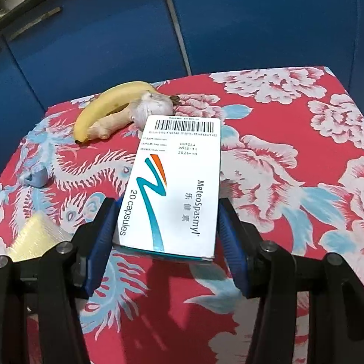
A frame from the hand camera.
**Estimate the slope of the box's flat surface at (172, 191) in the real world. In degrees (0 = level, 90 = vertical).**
14°

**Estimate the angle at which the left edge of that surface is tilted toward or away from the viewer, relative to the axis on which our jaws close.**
away from the viewer by 5°

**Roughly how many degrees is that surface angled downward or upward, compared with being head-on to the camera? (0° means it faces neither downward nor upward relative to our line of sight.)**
upward by 26°

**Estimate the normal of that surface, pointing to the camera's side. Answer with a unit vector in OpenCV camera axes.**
[-0.04, -0.47, -0.88]

